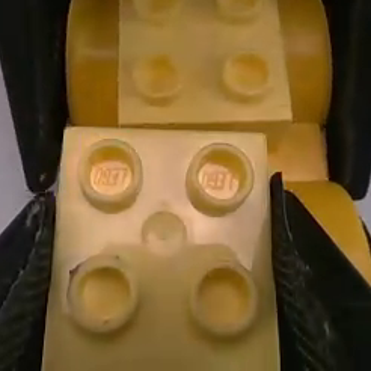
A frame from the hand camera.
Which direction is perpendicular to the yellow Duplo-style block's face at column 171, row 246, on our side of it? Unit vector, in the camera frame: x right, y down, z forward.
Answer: (0.06, -0.20, -0.98)
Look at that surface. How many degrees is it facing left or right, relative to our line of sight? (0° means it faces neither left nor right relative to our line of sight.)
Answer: 2° right
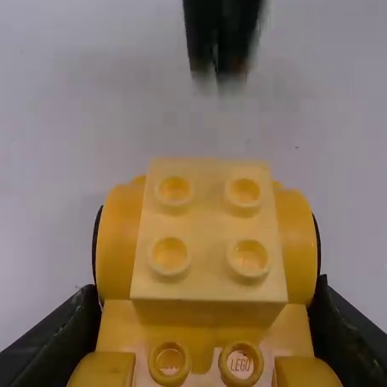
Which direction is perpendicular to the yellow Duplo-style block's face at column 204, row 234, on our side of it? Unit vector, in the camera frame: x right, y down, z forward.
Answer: (0.05, -0.52, -0.85)
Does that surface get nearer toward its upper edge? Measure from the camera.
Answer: Nope
